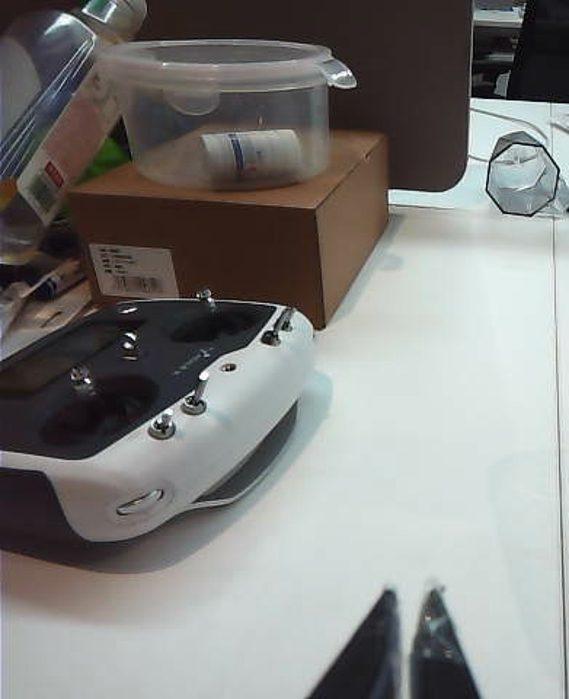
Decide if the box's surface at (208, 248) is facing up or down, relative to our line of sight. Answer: down
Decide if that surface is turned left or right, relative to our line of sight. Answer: left
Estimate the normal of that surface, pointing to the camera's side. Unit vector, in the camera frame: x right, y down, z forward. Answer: [-0.32, 0.49, -0.81]
